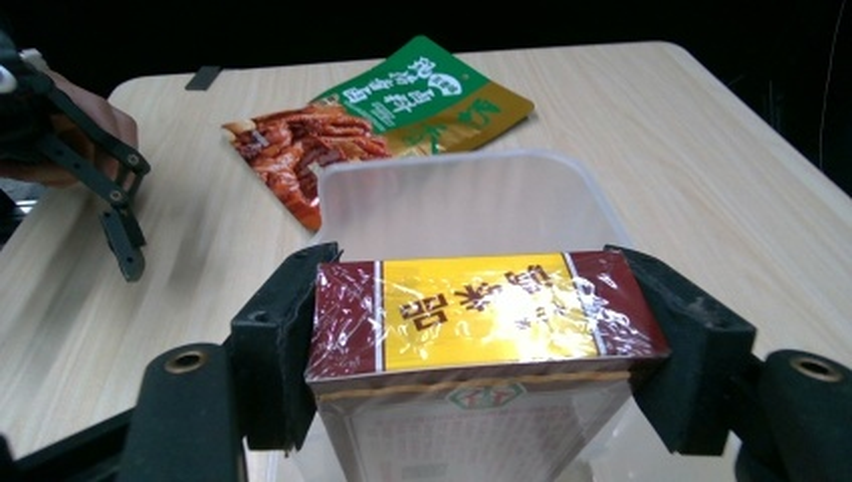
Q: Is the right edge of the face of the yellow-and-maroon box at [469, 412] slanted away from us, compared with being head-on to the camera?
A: Yes
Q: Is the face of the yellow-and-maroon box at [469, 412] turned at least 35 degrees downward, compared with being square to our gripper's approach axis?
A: No
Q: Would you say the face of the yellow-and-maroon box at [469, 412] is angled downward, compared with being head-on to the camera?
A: Yes
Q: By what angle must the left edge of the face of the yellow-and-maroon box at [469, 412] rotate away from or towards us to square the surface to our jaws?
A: Turn it away from us by 6 degrees
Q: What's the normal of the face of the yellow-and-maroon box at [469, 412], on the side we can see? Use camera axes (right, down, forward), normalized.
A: (0.10, 0.70, -0.71)
